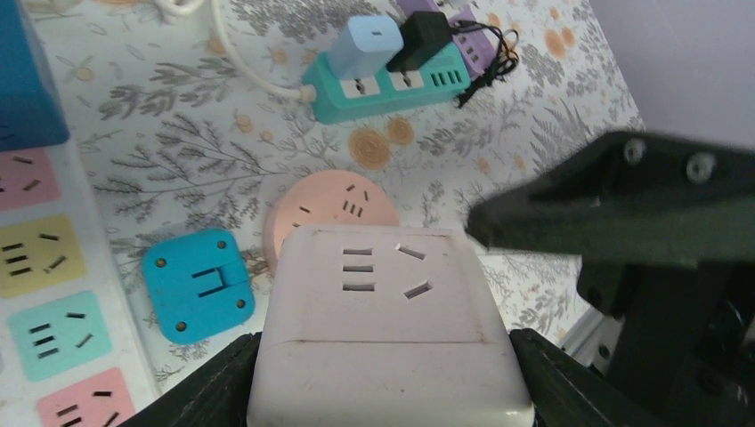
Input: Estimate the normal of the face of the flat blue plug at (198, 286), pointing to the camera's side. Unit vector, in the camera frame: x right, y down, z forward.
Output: [0.51, -0.19, -0.84]
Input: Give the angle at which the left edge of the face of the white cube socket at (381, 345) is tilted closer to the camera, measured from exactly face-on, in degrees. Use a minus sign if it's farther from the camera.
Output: 6
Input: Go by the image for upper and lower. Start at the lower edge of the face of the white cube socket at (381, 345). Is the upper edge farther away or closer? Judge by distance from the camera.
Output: Farther away
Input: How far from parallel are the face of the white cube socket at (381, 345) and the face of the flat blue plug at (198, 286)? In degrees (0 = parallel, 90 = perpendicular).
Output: 46°
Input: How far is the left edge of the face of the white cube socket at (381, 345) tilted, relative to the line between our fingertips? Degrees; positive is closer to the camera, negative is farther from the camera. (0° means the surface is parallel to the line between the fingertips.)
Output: 6
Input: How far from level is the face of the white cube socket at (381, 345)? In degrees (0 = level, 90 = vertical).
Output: 45°
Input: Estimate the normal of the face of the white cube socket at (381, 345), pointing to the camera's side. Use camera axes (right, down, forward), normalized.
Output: [0.09, -0.80, -0.59]
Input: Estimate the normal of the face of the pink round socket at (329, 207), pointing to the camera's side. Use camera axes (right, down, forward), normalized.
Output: [0.49, -0.21, -0.85]
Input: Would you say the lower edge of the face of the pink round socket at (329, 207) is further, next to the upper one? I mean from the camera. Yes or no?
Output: No
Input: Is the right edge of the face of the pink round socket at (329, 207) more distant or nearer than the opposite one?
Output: More distant
